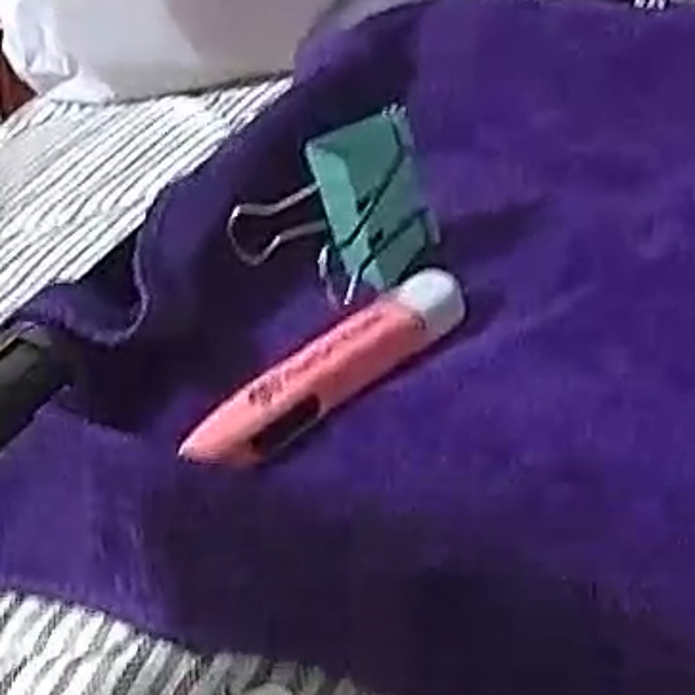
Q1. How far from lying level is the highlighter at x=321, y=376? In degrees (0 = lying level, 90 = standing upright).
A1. 1 degree.

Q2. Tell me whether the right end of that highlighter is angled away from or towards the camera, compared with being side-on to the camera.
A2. Away.

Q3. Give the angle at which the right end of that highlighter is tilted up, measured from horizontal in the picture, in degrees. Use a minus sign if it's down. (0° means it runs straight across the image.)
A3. 33

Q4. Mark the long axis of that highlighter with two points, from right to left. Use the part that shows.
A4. x=459, y=290 and x=186, y=465

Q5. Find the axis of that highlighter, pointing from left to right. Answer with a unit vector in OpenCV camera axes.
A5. (0.82, -0.49, 0.29)

